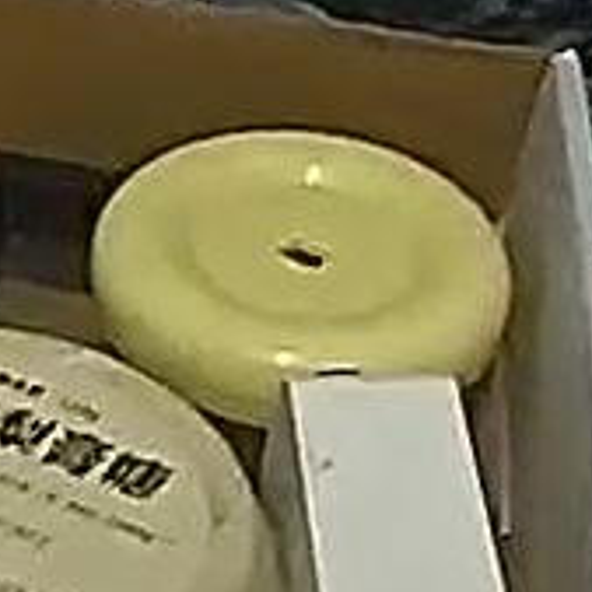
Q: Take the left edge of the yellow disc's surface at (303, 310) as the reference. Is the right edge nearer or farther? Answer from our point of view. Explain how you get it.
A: Normal (right, down, forward): x=0.10, y=-0.76, z=-0.64
Result: Farther
